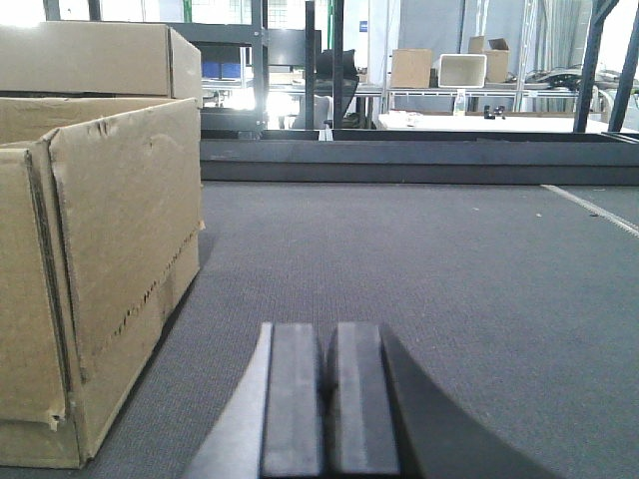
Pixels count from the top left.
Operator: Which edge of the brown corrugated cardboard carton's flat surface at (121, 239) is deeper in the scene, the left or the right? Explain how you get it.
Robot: Normal (right, down, forward): (1.00, 0.04, 0.02)
Result: right
